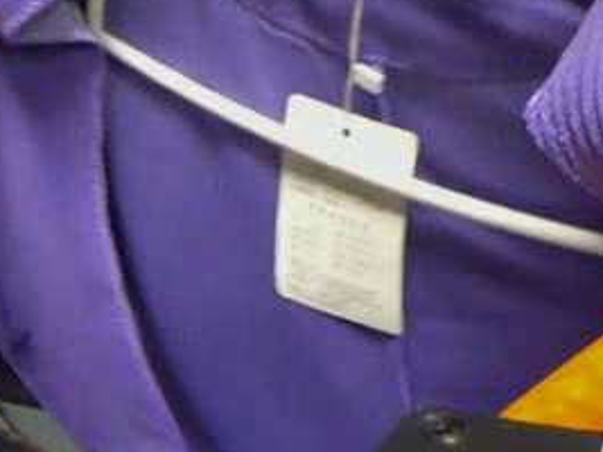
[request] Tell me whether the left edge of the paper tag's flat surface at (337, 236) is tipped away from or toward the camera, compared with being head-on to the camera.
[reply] away
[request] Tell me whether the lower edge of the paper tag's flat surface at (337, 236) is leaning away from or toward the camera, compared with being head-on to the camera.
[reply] away
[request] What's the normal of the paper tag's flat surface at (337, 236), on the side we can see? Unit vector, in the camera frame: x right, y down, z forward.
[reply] x=-0.52, y=0.35, z=-0.78
